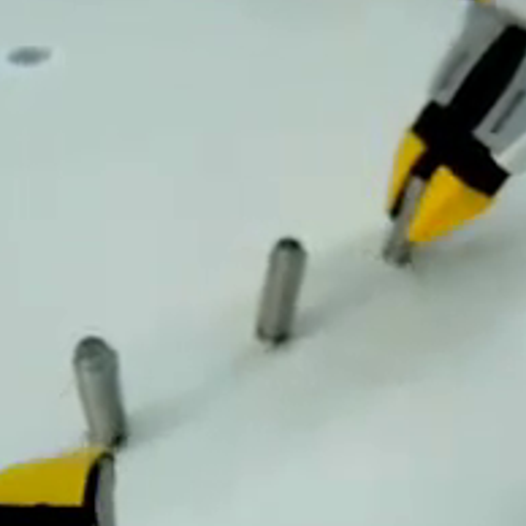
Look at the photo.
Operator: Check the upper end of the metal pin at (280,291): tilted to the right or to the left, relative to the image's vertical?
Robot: Right.
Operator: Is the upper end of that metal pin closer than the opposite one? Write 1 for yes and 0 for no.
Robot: 1
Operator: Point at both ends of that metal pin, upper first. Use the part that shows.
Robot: (292,239) and (269,344)
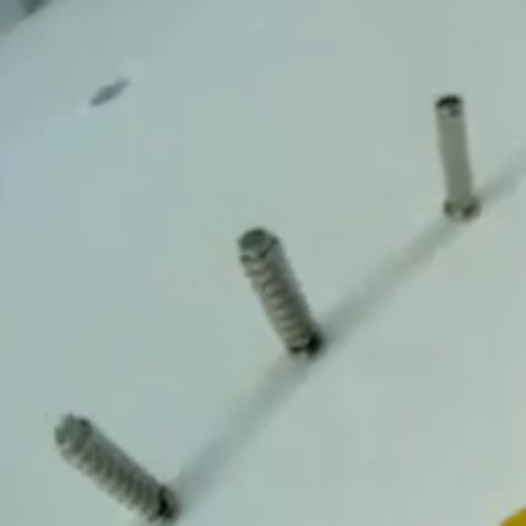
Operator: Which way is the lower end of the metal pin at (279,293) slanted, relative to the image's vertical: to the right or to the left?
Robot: Right.
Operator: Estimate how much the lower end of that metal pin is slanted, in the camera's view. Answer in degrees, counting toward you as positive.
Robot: -44
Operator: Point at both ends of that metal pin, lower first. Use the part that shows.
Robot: (311,355) and (251,230)
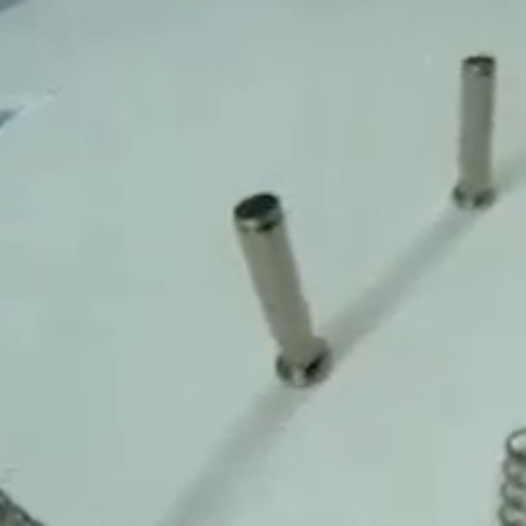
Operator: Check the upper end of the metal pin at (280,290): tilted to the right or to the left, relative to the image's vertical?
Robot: Left.
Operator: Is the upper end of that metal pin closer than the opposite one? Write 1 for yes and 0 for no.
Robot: 1
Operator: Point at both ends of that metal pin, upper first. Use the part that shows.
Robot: (252,196) and (312,383)
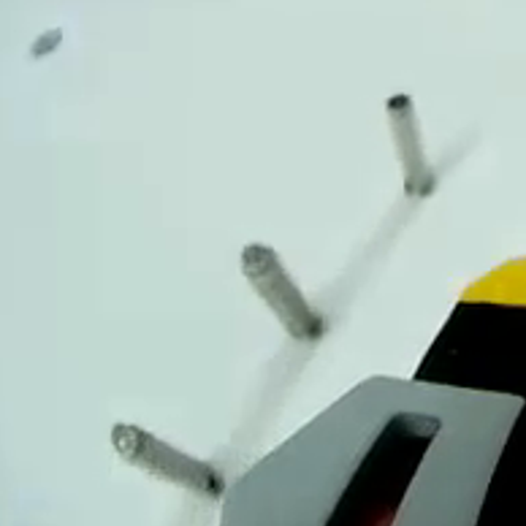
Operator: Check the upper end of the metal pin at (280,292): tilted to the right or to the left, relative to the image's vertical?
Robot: Left.
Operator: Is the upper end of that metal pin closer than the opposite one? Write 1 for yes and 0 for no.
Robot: 1
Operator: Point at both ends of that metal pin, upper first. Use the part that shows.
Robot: (247,245) and (314,338)
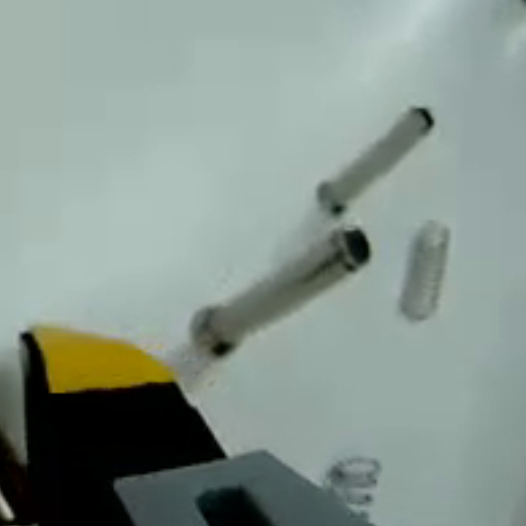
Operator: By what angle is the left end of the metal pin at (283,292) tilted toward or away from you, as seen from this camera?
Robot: Away by 41 degrees.
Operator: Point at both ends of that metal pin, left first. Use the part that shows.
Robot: (196,343) and (365,235)
